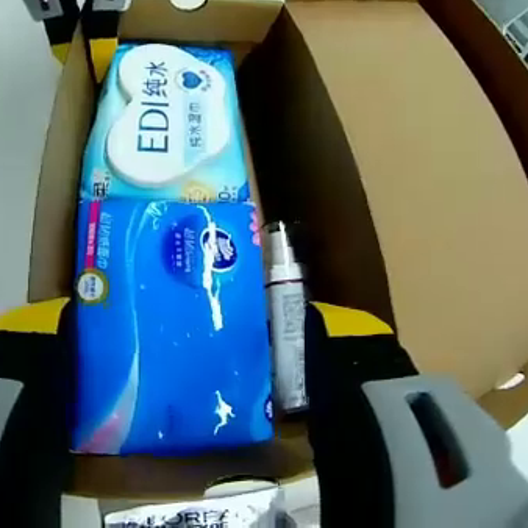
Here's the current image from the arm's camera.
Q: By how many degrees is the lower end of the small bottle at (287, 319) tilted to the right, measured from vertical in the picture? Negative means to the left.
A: 4
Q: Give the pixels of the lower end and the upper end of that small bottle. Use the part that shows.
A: (292, 414) and (277, 223)
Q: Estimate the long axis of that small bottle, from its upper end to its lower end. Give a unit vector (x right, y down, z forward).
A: [0.11, 0.97, -0.23]
